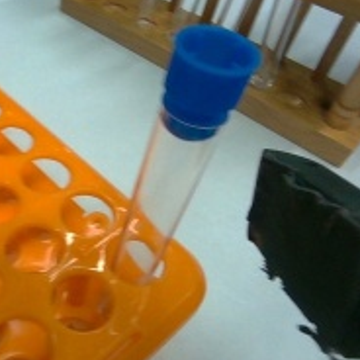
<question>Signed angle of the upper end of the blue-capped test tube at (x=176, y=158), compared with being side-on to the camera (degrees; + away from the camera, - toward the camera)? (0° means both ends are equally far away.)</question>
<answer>-48</answer>
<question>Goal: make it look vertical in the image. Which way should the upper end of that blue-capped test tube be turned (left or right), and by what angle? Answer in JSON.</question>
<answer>{"turn": "left", "degrees": 21}</answer>
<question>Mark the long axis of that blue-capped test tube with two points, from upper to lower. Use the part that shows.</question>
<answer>(x=226, y=29) and (x=128, y=280)</answer>
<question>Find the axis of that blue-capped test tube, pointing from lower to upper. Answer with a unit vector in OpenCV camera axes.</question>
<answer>x=0.27, y=-0.65, z=-0.71</answer>
